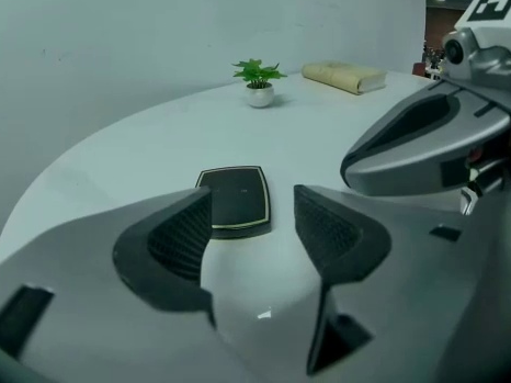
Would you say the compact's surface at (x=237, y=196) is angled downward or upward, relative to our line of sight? Upward
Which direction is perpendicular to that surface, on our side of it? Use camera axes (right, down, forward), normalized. (-0.05, -0.60, -0.80)
